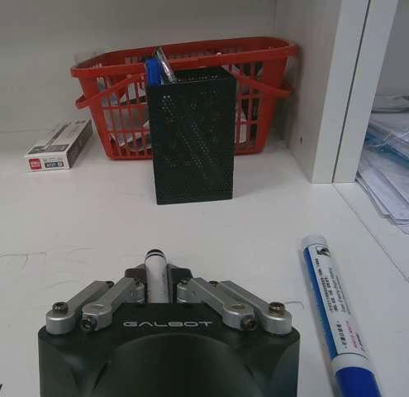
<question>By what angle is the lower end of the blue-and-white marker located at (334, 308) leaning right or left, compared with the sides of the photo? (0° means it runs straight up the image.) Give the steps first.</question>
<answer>Ends: lower (361, 396); upper (312, 234)
Result: right by 17 deg</answer>
